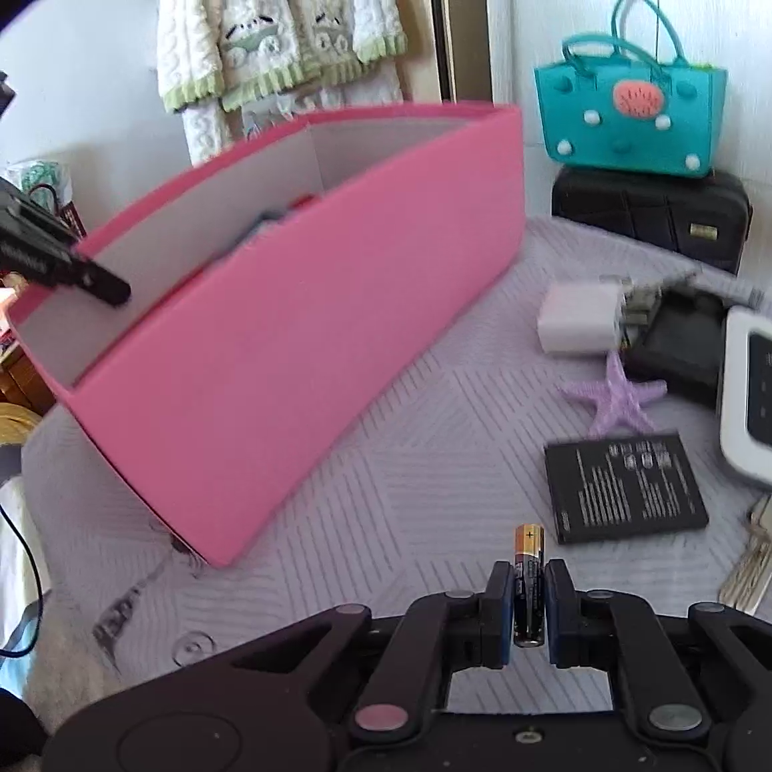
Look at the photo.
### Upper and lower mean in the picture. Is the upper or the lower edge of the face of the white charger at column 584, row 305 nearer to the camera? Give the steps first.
Normal (right, down, forward): (-0.36, -0.66, -0.66)
Result: lower

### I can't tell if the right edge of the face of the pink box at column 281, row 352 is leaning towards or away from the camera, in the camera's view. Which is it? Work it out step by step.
Normal (right, down, forward): (0.77, 0.29, -0.57)
Result: away

